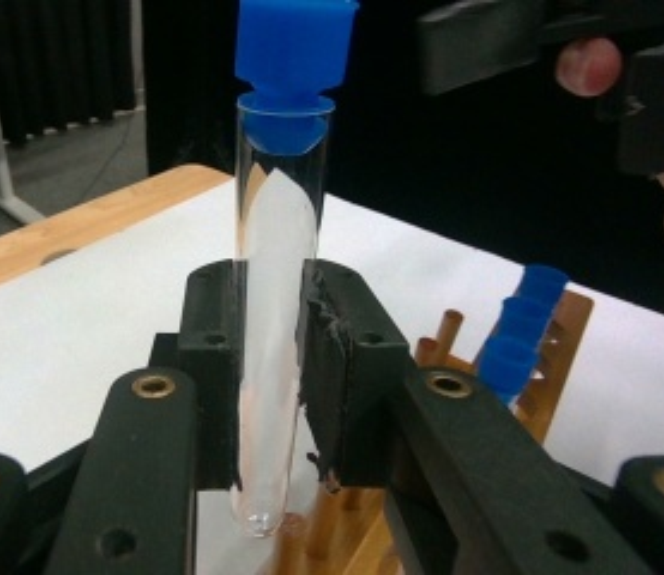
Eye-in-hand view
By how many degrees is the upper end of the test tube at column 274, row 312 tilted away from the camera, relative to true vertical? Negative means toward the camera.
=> 4
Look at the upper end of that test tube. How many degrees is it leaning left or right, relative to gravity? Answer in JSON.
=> {"direction": "left", "degrees": 3}
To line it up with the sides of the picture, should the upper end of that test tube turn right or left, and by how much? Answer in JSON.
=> {"turn": "left", "degrees": 3}
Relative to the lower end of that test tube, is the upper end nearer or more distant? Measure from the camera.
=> nearer
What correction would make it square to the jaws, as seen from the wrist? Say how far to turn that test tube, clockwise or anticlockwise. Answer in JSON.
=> {"turn": "none", "degrees": 0}
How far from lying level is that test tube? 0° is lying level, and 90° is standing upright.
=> 85°
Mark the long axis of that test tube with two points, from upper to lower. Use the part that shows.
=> column 287, row 95 and column 260, row 536
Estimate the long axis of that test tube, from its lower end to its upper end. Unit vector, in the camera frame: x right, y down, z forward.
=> [0.10, -0.86, -0.50]
